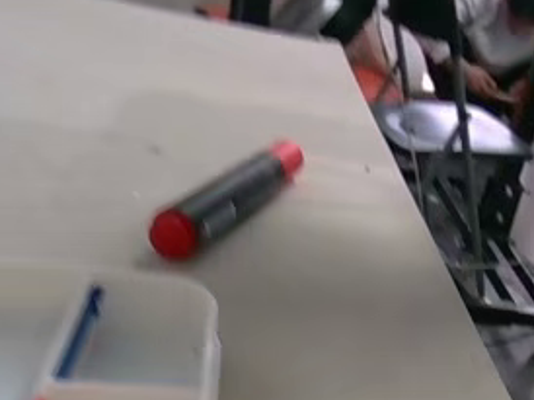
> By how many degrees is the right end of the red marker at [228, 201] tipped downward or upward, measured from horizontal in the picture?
Up by 34 degrees
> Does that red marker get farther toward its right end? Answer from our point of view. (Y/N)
Y
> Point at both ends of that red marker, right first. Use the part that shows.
[301, 151] and [155, 252]
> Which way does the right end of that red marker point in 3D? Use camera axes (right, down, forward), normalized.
[0.41, -0.30, 0.86]
